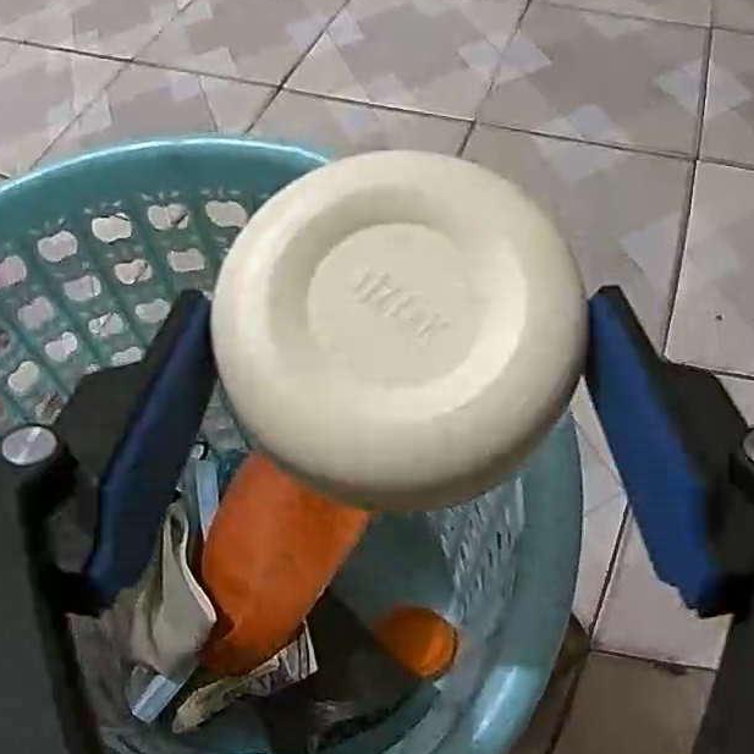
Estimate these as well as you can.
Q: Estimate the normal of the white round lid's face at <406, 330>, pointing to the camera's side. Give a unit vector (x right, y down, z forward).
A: [-0.04, -0.27, -0.96]
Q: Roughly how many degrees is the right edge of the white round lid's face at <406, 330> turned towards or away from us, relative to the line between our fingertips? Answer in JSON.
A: {"direction": "towards", "degrees": 1}
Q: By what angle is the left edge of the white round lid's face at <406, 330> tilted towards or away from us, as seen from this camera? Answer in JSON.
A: {"direction": "none", "degrees": 0}
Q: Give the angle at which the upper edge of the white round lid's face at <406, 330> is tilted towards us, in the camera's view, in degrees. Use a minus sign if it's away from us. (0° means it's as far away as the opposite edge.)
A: -19
